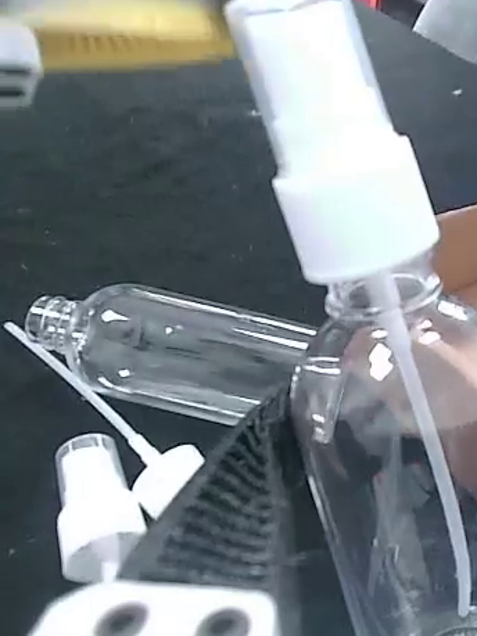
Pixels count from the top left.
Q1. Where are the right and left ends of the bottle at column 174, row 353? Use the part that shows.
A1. column 302, row 381 and column 25, row 319

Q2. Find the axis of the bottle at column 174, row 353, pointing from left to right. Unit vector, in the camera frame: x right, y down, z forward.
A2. (0.94, 0.23, -0.27)

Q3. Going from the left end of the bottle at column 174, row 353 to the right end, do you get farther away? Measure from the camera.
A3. nope

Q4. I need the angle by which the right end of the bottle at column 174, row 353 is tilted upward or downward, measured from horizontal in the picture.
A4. down by 13 deg

